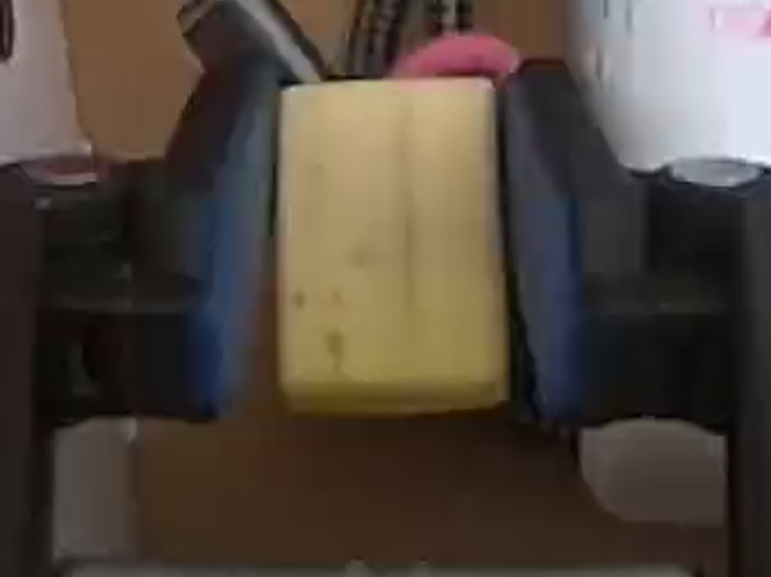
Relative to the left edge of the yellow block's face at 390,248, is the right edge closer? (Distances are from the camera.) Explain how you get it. Normal (right, down, forward): x=-0.16, y=-0.25, z=-0.95
Result: yes
